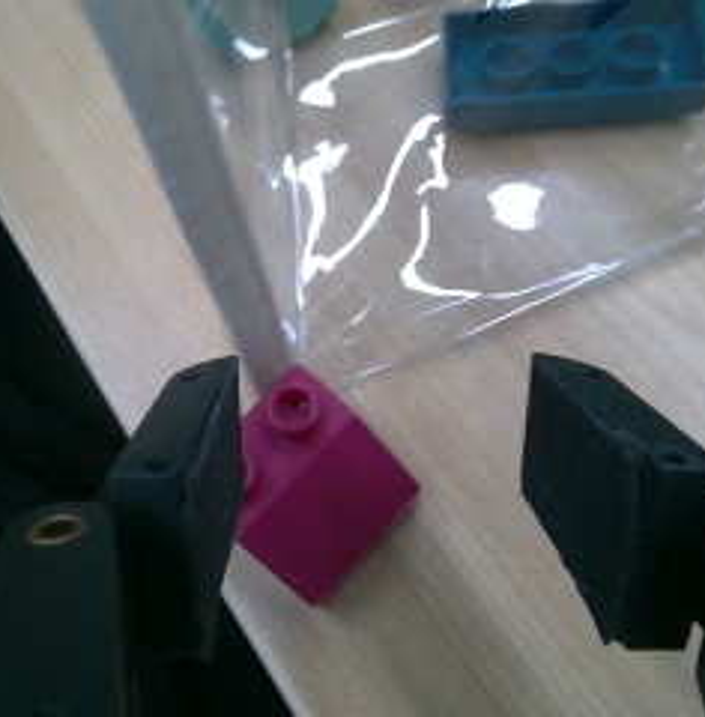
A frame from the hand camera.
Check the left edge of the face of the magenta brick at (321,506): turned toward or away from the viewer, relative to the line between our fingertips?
toward
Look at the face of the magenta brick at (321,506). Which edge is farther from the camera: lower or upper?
lower
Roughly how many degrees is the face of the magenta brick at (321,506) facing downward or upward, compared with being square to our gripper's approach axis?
2° up
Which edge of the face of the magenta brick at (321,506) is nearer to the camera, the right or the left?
left
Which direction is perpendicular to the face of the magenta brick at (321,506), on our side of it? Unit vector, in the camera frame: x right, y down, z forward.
x=0.41, y=0.25, z=-0.88
